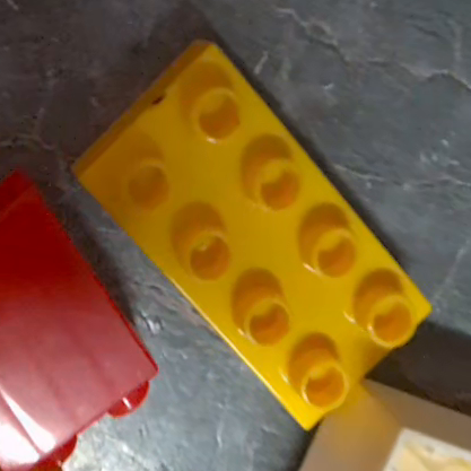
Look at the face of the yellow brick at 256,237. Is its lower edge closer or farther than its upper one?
Farther.
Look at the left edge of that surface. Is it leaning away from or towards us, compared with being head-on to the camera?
Towards.
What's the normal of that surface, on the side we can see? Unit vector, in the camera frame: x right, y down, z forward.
(0.36, 0.30, -0.89)
